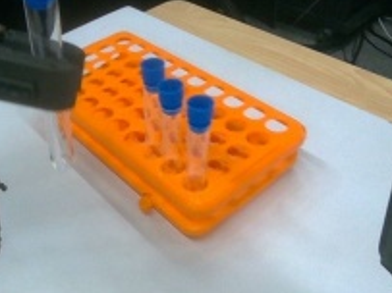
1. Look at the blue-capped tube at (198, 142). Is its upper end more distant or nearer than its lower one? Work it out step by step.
Ends: upper (200, 95); lower (195, 190)
Axis, lower to upper (right, down, forward): [0.03, -0.70, -0.71]
Result: nearer
